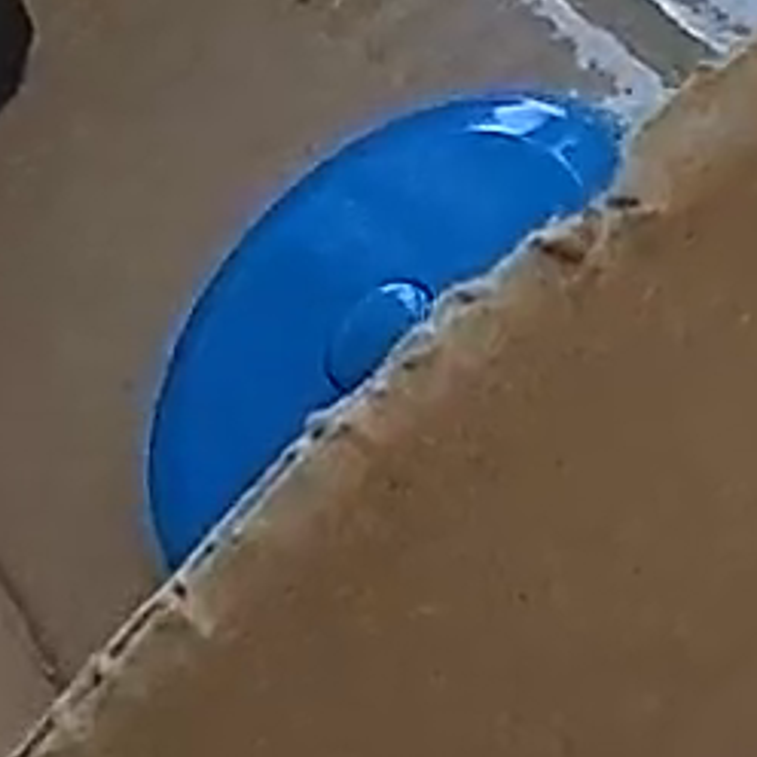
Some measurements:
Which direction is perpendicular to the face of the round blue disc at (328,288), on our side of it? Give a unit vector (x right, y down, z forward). [-0.55, -0.51, -0.66]
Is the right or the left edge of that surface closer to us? The right edge.
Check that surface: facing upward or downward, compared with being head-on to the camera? Upward.
